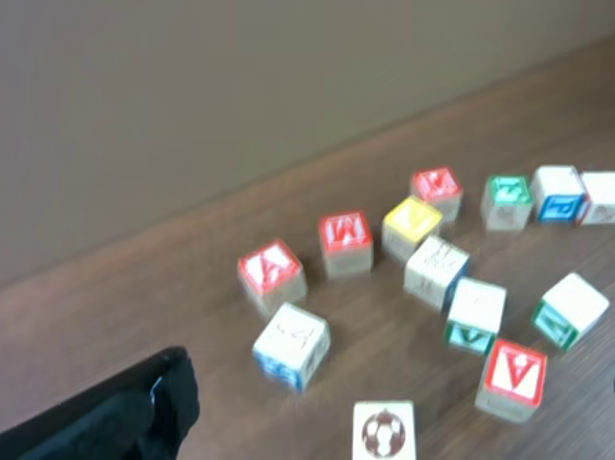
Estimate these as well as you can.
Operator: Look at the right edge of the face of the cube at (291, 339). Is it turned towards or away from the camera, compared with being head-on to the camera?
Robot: towards
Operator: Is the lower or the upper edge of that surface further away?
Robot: upper
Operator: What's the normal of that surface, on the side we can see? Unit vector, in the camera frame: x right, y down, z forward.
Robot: x=-0.09, y=-0.60, z=-0.80
